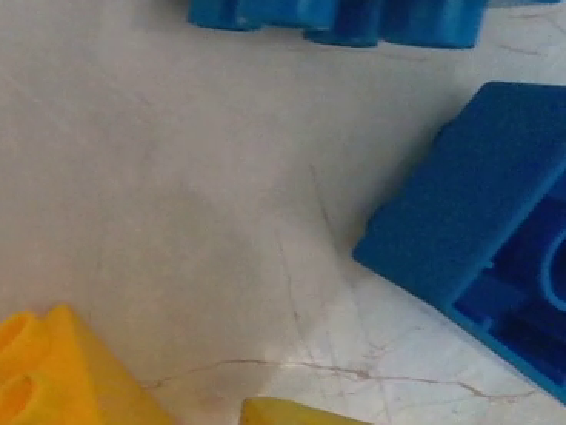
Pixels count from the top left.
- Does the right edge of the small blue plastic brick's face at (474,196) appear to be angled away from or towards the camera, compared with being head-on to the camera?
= Towards the camera
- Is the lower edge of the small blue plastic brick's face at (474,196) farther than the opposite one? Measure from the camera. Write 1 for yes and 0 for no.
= 0
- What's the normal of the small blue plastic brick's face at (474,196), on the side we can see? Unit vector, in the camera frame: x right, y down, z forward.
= (-0.70, -0.50, -0.52)
